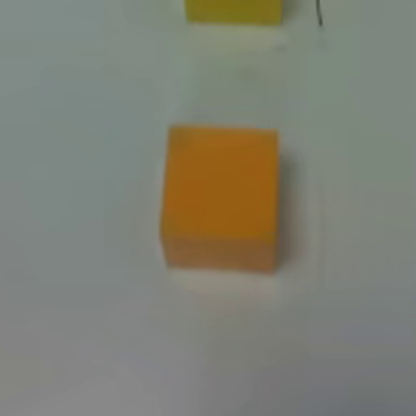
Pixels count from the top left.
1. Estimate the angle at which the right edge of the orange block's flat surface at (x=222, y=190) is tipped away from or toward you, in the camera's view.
0 degrees.
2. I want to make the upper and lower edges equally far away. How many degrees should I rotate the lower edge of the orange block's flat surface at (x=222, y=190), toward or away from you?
Turn it 16 degrees away from me.
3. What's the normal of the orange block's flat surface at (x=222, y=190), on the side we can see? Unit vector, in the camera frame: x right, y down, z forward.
(-0.01, -0.27, -0.96)
